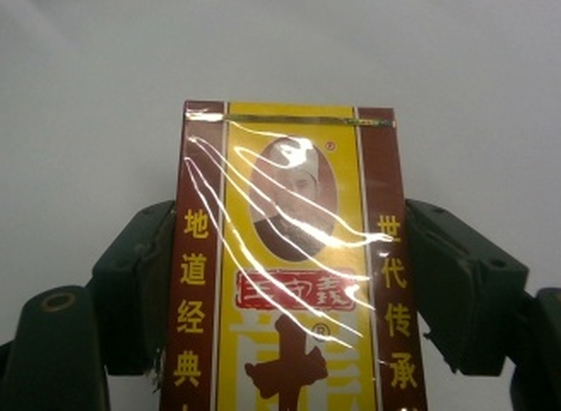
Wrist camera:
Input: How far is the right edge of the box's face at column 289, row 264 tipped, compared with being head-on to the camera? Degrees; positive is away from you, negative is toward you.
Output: 6
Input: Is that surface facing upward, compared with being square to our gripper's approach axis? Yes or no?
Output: yes
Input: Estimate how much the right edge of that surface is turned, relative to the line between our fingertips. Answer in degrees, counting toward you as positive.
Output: -1
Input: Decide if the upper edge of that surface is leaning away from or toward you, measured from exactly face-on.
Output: away
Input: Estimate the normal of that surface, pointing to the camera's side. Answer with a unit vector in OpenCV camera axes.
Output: [0.08, -0.33, -0.94]
